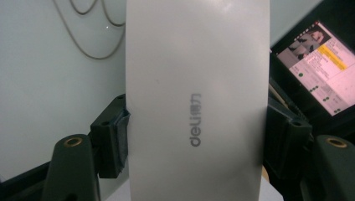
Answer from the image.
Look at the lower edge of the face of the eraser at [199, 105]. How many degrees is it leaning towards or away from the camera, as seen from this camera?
6 degrees away from the camera

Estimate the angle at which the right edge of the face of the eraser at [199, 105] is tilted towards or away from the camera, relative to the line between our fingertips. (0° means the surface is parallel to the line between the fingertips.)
1 degree towards the camera

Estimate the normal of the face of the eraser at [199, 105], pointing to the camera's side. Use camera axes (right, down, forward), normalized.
(-0.02, 0.08, -1.00)

